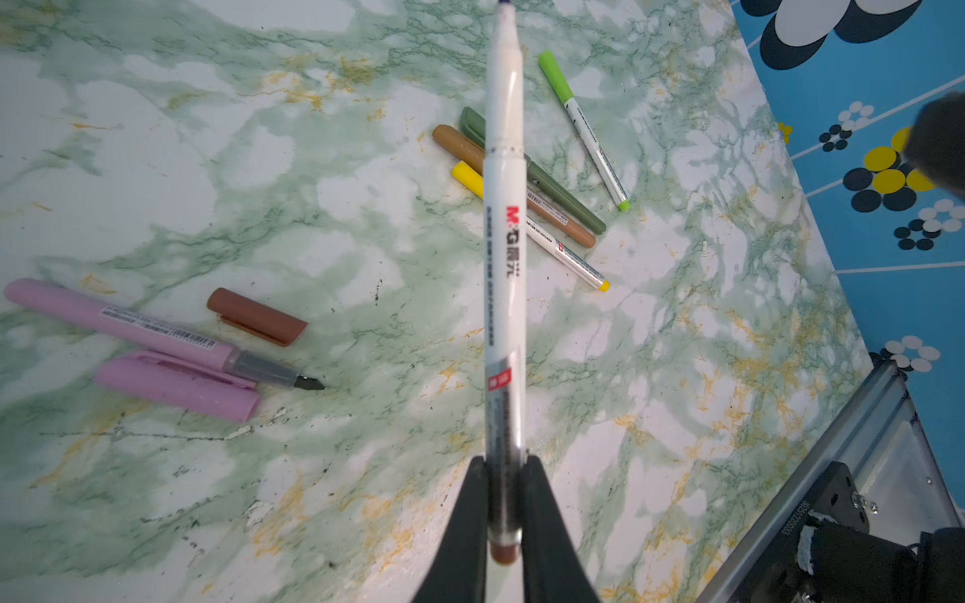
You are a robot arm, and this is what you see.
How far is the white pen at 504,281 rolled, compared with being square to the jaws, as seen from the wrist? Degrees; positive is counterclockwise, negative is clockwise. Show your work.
Ends: upper 505,0; lower 505,564
Axis, lower to upper (right, down, forward): [-0.01, -0.98, -0.18]
Fingers: [0.04, -0.50, 0.86]
Result: 0

